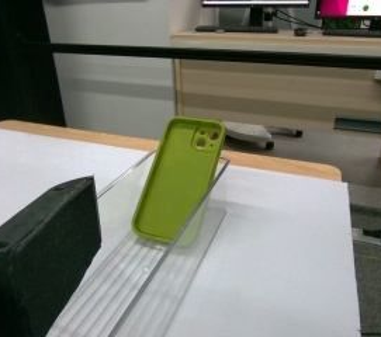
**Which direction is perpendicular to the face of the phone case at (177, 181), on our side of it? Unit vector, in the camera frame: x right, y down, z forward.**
(-0.23, -0.40, -0.89)

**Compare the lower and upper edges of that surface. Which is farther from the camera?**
upper

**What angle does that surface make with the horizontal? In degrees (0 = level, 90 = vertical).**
41 deg

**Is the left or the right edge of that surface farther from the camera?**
left

